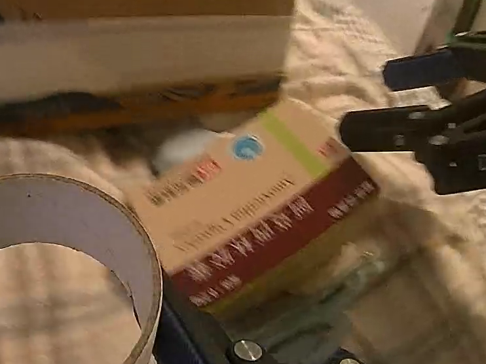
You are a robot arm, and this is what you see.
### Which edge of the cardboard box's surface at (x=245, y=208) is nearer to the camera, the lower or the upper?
lower

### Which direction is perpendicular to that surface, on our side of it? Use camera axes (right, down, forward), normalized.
(-0.06, -0.61, -0.79)

